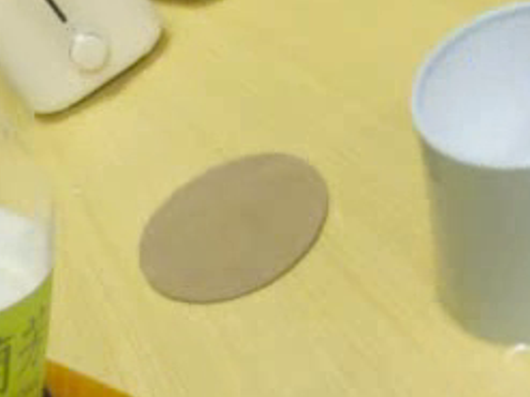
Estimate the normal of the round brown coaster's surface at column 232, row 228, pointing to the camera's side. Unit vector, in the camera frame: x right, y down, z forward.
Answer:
(-0.35, -0.70, -0.62)
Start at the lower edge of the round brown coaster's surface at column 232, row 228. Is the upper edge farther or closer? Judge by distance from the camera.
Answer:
Farther
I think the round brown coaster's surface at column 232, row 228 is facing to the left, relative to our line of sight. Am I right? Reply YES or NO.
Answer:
YES
